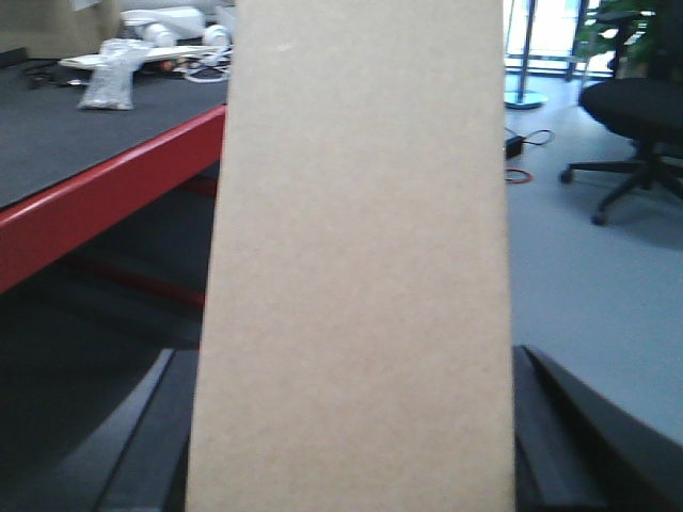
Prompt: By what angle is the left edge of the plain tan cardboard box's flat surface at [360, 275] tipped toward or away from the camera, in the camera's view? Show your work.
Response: Normal (right, down, forward): x=0.00, y=-0.19, z=-0.98
Result: Toward the camera by 2°.

